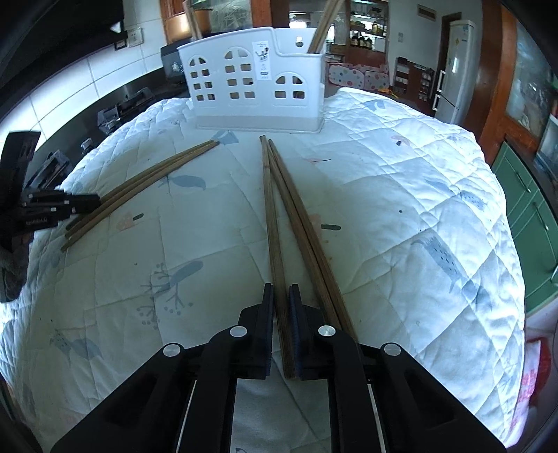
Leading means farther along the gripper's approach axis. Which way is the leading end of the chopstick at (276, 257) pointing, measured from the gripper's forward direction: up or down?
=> up
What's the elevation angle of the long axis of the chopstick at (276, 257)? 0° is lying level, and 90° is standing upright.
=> 1 degree
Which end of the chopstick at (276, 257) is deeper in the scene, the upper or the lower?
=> upper
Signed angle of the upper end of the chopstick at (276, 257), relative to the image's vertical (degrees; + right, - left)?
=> -6
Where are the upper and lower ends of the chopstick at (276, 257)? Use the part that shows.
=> (262, 135) and (290, 378)
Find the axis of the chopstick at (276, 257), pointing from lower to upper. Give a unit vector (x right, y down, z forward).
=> (-0.10, -0.75, 0.65)
